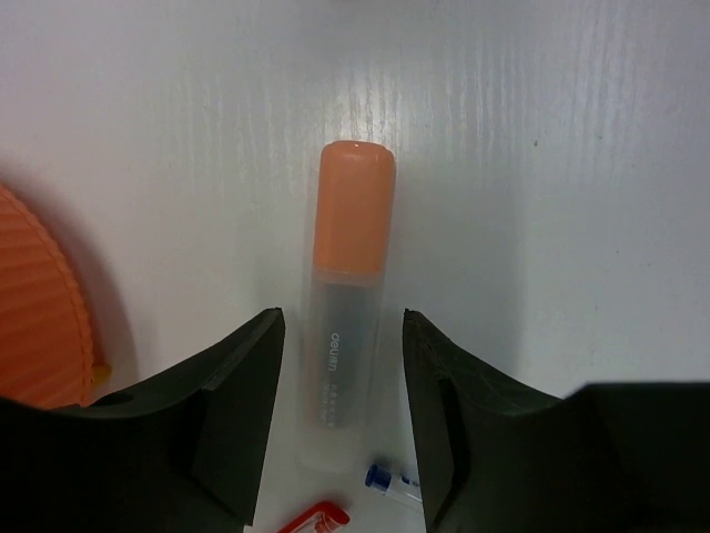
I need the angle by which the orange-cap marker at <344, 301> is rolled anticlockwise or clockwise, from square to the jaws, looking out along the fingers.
Clockwise by 7 degrees
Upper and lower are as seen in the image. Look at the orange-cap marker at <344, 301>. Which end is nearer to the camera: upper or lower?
Upper
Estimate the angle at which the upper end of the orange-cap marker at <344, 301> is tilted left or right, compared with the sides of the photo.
Right by 5 degrees
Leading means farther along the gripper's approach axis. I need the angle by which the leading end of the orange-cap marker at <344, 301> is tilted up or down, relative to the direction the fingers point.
Up by 58 degrees
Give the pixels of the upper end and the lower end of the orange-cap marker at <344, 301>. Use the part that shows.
<359, 141> and <328, 470>
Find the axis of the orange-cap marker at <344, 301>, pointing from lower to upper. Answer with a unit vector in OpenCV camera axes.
x=0.09, y=-0.95, z=-0.30
